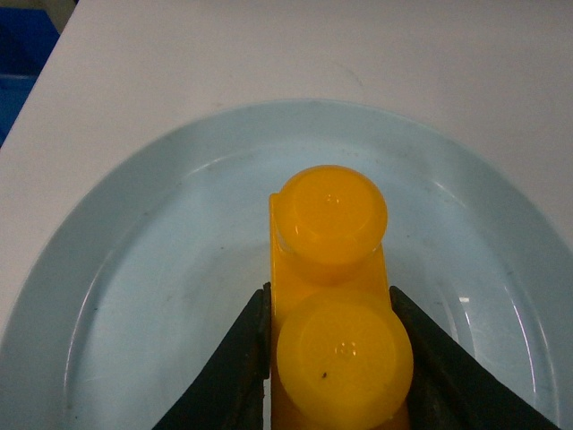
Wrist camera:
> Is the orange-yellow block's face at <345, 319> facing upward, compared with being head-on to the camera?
yep
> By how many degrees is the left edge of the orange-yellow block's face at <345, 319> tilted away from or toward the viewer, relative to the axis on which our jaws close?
away by 1°
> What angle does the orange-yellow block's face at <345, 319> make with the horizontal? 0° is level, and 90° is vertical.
6°
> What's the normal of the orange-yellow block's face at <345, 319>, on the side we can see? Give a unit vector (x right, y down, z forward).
(-0.05, -0.43, -0.90)
